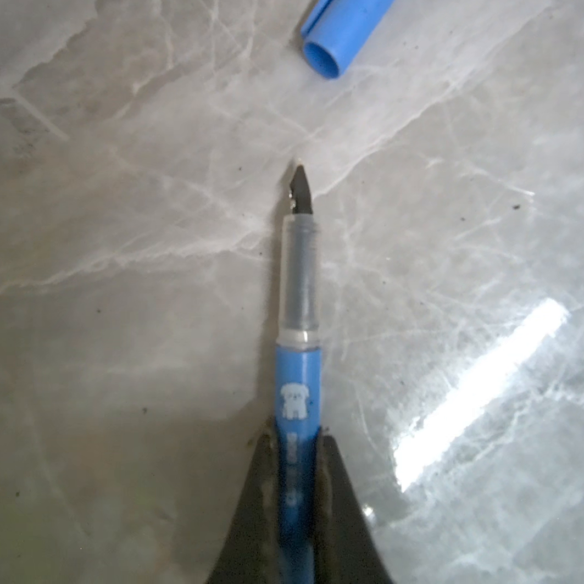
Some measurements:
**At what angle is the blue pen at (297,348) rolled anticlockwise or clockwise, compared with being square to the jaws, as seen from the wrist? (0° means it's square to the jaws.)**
2 degrees clockwise

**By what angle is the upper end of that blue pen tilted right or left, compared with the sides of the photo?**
1 degree right

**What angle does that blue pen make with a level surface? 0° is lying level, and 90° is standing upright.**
9 degrees

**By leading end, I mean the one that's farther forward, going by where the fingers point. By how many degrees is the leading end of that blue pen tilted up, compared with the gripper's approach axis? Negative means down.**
51

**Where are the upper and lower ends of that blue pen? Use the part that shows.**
(300,164) and (295,583)

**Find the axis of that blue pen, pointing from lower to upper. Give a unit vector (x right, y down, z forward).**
(0.02, -0.99, 0.12)

